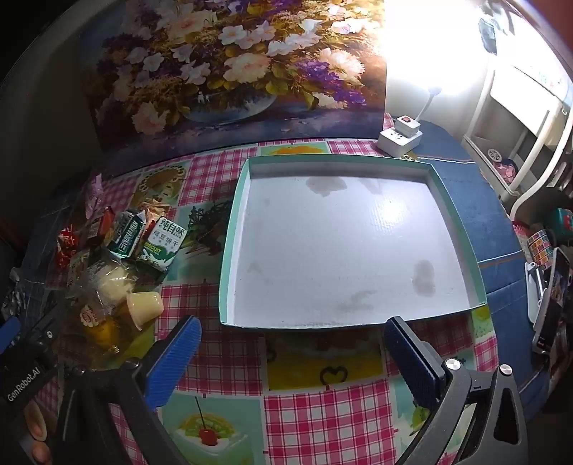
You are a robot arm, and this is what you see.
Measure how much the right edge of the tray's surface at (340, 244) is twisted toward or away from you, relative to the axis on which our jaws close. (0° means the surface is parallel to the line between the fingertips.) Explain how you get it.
Normal (right, down, forward): x=-0.06, y=-0.54, z=-0.84
Line between the fingertips: x=1.00, y=0.00, z=-0.01
Result: 3 degrees toward me

